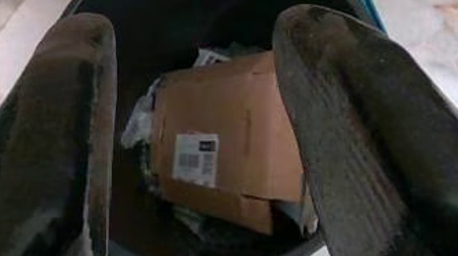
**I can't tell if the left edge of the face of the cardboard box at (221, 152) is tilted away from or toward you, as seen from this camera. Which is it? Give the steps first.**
Normal (right, down, forward): x=-0.77, y=-0.08, z=-0.64
Result: away from me

